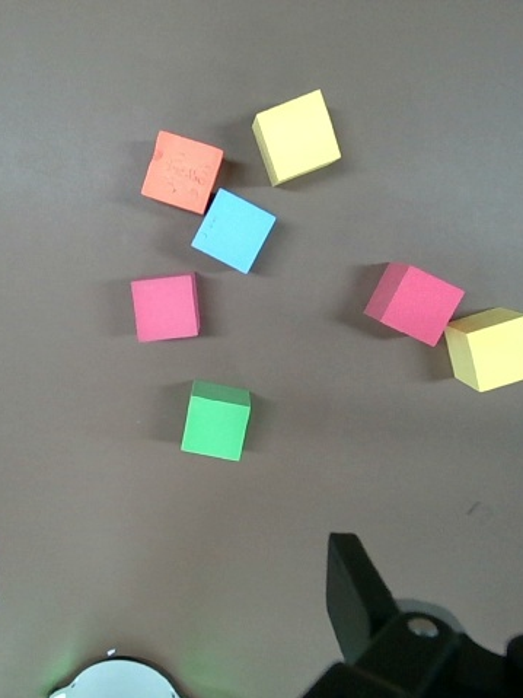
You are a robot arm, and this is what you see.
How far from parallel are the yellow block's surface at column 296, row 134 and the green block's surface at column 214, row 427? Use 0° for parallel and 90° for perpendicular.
2°
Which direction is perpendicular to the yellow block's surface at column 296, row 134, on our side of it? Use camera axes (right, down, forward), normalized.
x=0.07, y=0.23, z=-0.97
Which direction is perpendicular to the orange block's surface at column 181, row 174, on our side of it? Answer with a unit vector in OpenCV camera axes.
x=0.08, y=0.20, z=-0.98
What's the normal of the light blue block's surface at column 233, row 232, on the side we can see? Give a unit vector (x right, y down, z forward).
x=0.08, y=0.19, z=-0.98
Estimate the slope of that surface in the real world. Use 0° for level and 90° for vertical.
1°
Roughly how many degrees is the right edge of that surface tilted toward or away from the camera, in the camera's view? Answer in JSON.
{"direction": "away", "degrees": 2}
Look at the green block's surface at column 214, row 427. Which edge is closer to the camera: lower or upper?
Upper
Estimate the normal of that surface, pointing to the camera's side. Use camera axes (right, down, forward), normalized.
x=0.08, y=0.20, z=-0.98
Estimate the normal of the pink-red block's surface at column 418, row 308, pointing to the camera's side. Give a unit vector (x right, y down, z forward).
x=0.07, y=0.19, z=-0.98
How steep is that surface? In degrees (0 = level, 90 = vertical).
1°
